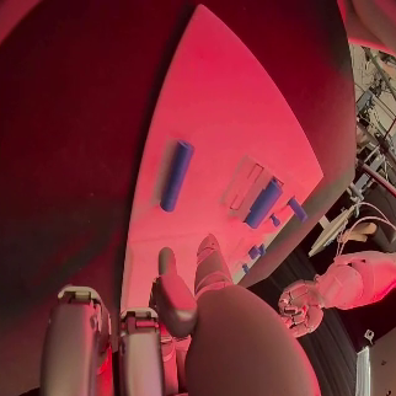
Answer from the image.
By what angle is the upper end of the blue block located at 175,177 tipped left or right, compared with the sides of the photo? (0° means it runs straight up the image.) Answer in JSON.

{"direction": "right", "degrees": 17}

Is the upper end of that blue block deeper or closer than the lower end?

closer

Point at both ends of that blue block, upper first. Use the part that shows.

186,142 and 166,211

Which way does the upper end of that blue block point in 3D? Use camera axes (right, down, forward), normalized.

x=0.39, y=-0.83, z=-0.40

